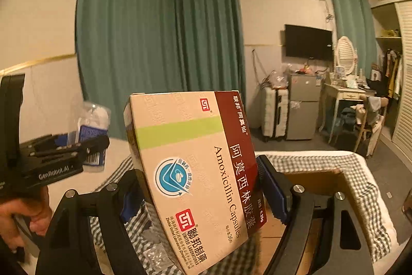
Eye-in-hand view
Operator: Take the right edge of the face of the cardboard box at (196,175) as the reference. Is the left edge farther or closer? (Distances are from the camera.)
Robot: closer
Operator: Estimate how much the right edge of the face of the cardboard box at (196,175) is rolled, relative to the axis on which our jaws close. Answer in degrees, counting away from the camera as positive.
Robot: 32
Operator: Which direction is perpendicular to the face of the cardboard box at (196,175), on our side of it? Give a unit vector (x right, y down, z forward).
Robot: [0.54, -0.14, -0.83]
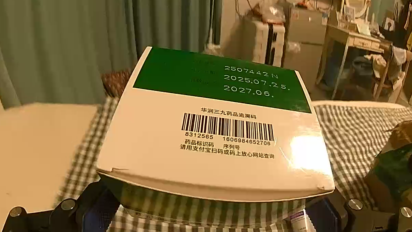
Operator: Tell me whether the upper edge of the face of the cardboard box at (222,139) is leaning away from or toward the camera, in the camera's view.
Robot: away from the camera
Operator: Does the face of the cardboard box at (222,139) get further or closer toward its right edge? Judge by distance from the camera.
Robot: further
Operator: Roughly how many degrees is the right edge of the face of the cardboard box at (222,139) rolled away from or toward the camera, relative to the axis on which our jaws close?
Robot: 7° away from the camera
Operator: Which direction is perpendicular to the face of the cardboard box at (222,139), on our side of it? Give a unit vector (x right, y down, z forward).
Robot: [0.12, -0.56, -0.82]
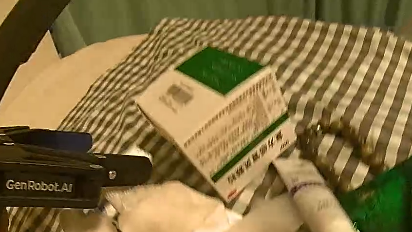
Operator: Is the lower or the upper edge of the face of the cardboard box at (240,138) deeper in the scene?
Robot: the lower edge
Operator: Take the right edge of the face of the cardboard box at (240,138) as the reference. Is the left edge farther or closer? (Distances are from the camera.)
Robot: closer
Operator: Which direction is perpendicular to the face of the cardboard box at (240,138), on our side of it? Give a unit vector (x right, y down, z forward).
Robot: [0.49, 0.35, -0.80]
